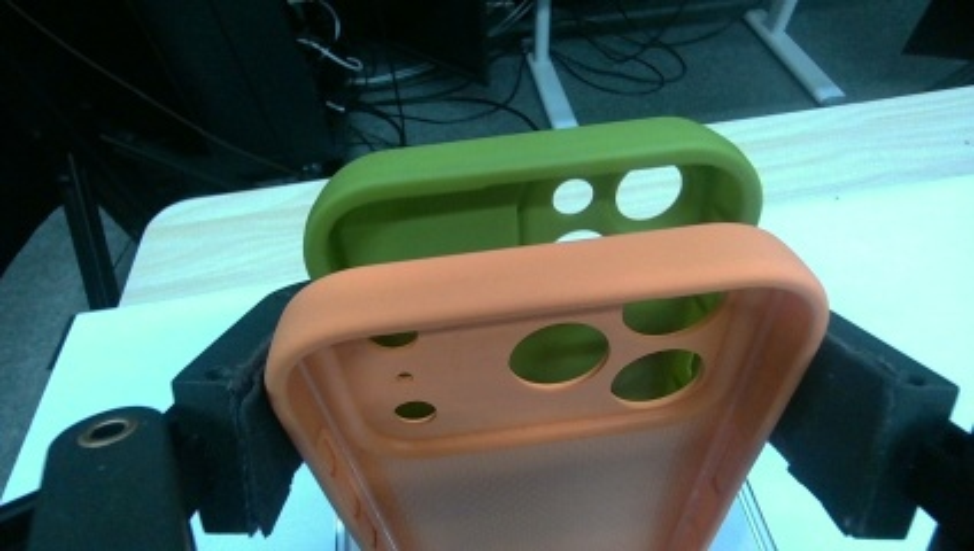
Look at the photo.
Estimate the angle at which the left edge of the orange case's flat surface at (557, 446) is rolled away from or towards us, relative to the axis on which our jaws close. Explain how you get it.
Normal (right, down, forward): x=0.06, y=0.59, z=-0.80
Line between the fingertips: x=1.00, y=0.00, z=0.00
Result: 3° towards

